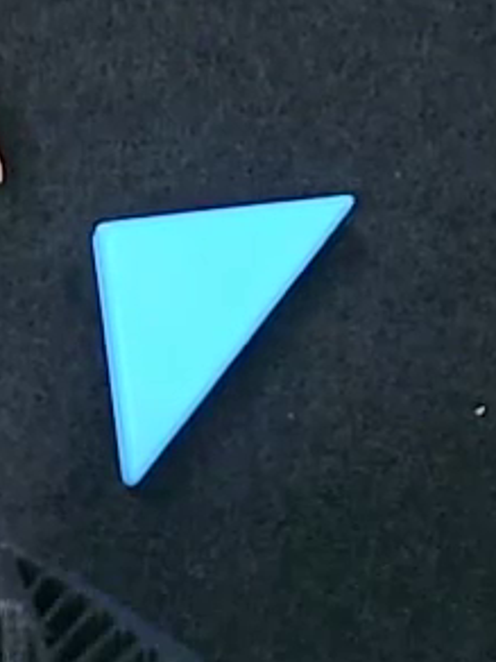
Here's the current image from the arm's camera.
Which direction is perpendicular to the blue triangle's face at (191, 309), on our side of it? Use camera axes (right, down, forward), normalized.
[0.26, -0.08, -0.96]

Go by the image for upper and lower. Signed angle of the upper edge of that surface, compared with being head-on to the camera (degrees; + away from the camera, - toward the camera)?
6

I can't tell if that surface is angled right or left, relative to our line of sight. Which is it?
right

